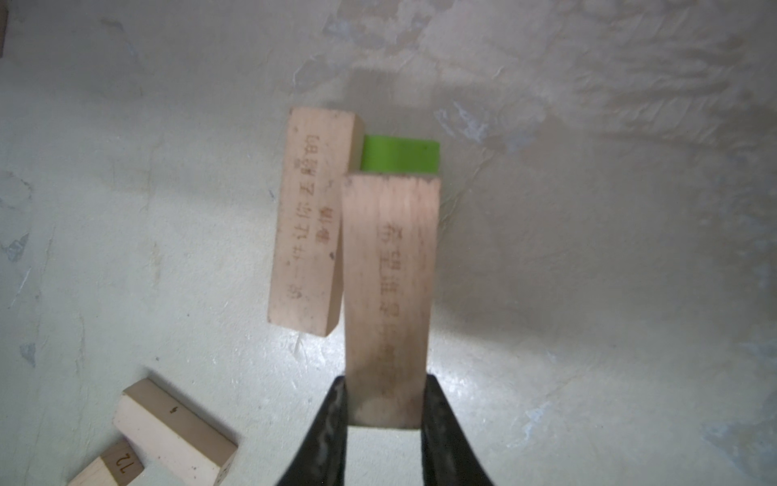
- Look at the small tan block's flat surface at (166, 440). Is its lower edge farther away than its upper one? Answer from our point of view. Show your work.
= Normal (right, down, forward): [-0.18, 0.09, -0.98]
Result: yes
